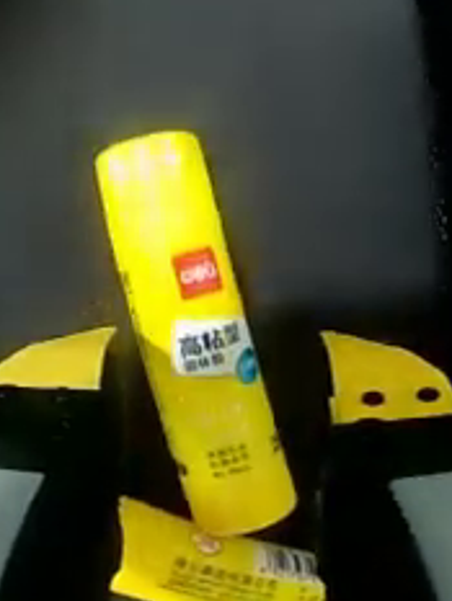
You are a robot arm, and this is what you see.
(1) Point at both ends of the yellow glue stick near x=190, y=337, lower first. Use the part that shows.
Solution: x=252, y=530 and x=137, y=138
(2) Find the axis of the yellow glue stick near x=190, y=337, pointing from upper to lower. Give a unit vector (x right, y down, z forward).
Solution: (0.27, 0.96, 0.10)
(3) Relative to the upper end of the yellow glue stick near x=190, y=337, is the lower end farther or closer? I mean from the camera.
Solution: Farther.
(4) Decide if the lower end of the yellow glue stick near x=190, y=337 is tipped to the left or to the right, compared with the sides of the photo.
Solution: Right.
